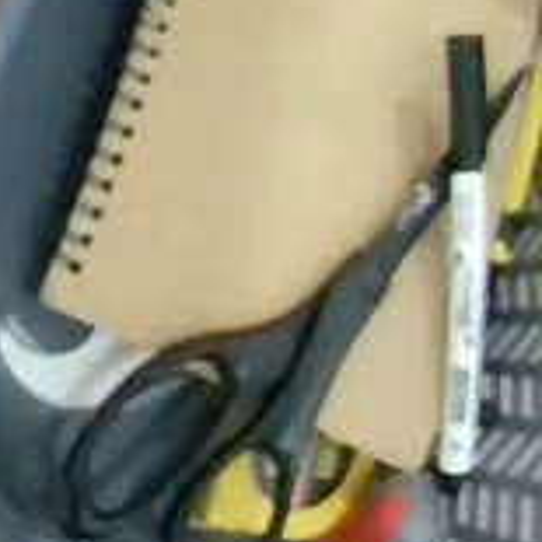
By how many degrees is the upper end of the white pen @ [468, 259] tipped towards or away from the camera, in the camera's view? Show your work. Ends: upper [463, 37]; lower [453, 480]
Axis, lower to upper (right, down, forward): x=0.01, y=-0.99, z=-0.10
Result: Towards the camera by 5 degrees.
